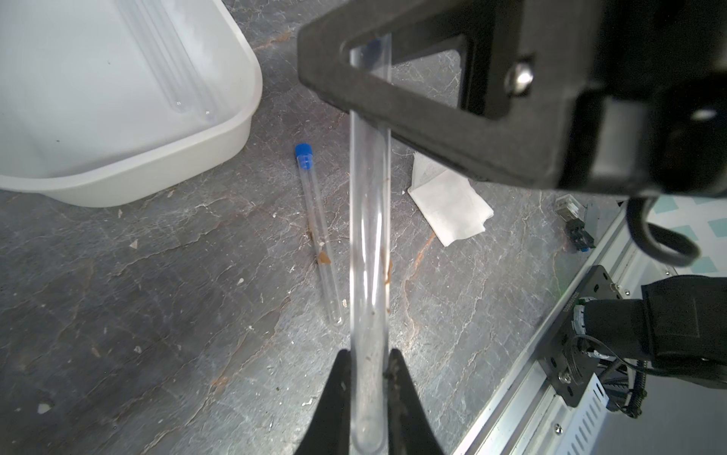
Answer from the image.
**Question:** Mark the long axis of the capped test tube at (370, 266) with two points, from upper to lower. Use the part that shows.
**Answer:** (373, 111) and (367, 454)

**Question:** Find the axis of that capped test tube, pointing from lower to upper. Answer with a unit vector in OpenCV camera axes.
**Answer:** (0.02, -1.00, 0.02)

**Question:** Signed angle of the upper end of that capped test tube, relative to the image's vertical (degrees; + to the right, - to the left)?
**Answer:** 1

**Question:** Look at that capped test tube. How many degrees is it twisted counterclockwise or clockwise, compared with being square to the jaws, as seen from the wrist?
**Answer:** 2 degrees CW

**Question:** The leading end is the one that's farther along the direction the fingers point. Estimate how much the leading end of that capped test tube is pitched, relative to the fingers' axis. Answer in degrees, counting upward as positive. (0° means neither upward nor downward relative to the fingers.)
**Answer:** 61

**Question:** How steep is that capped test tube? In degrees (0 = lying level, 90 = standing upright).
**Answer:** 15 degrees

